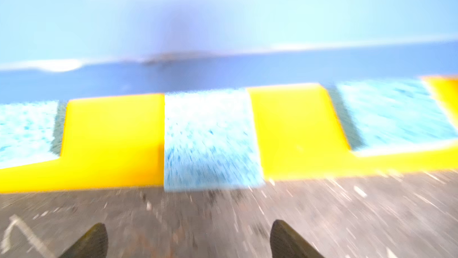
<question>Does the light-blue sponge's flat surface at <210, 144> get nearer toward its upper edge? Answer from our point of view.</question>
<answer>no</answer>
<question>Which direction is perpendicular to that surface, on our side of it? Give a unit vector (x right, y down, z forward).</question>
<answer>x=0.15, y=-0.40, z=-0.90</answer>
